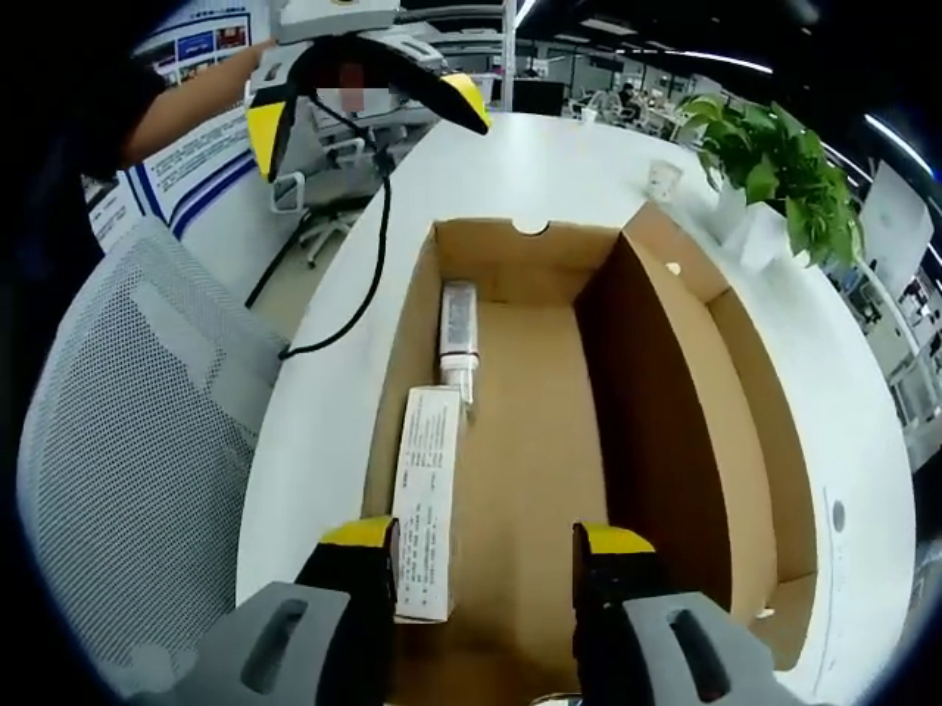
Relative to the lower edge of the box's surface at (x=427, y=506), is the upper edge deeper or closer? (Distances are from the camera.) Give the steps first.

Normal (right, down, forward): (-0.01, -0.61, -0.79)
Result: deeper

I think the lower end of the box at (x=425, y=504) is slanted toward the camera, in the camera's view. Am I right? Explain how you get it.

Ends: lower (x=424, y=621); upper (x=433, y=386)
Axis, upper to lower (right, down, forward): (-0.01, 0.79, -0.62)
Result: yes

